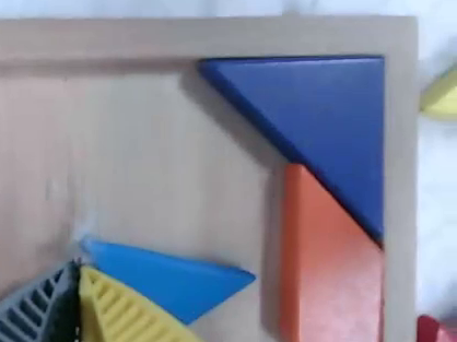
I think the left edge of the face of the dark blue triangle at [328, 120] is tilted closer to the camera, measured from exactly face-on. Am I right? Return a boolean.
true

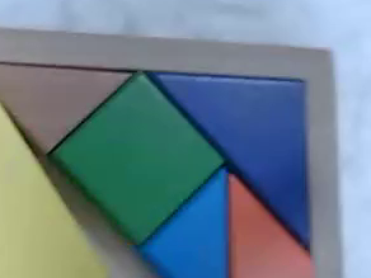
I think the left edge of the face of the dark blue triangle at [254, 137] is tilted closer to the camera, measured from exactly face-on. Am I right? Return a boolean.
true

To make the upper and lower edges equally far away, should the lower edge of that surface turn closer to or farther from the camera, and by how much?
turn it 6° farther from the camera

